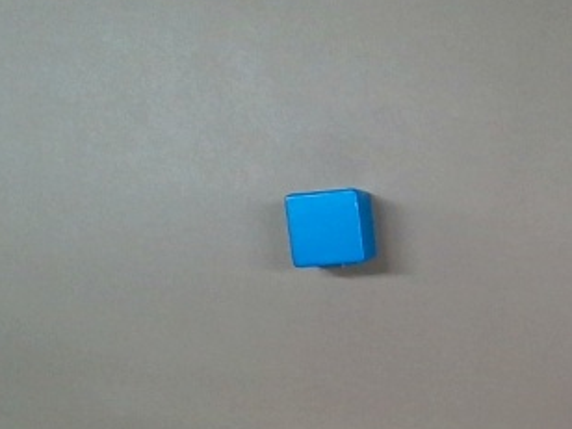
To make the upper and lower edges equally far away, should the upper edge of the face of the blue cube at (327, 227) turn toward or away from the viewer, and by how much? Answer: 0 degrees.
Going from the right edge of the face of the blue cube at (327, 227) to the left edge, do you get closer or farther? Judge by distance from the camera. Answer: Farther.
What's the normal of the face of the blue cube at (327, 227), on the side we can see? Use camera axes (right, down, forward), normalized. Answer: [-0.27, -0.01, -0.96]
